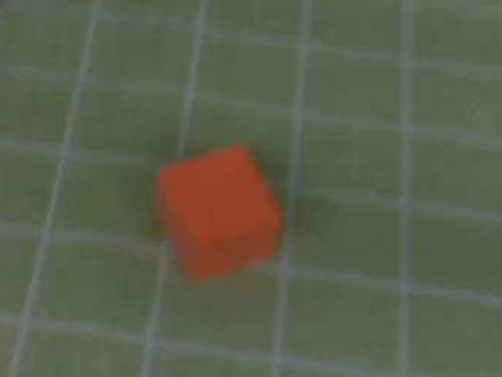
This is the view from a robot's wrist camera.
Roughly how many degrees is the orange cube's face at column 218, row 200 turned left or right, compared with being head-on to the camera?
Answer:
right by 2 degrees
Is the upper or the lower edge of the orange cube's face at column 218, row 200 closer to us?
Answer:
lower
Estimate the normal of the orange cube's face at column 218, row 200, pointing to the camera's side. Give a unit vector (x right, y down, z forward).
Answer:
(0.07, -0.49, -0.87)
